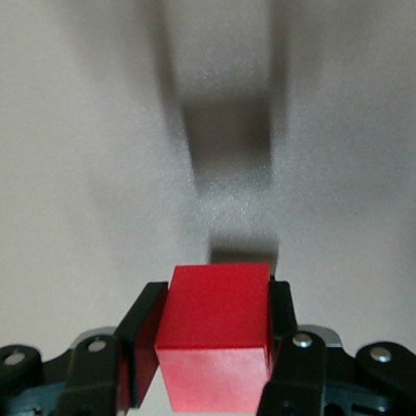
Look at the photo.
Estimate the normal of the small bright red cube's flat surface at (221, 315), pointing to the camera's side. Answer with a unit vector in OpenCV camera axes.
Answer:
x=-0.07, y=-0.83, z=-0.55
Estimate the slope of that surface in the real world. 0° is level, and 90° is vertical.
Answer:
83 deg
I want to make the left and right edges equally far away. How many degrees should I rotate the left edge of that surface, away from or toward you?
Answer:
turn it toward me by 5 deg
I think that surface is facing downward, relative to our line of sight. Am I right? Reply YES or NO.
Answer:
NO
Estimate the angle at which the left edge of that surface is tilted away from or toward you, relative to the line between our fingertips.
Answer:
away from me by 1 deg
